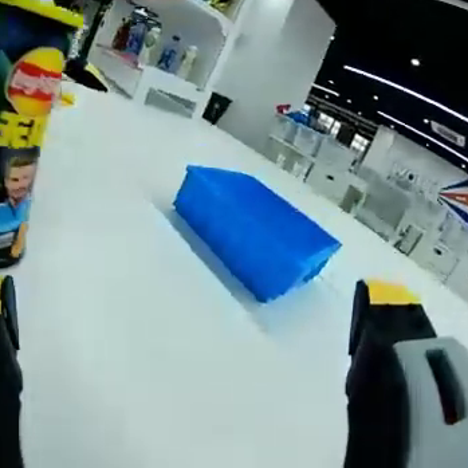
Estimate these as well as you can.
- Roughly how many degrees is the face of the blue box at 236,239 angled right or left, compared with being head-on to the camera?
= Left by 37°.
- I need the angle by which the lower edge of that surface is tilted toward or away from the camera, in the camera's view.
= Away from the camera by 5°.
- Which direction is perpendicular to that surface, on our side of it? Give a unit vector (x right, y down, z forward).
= [-0.61, 0.05, -0.79]
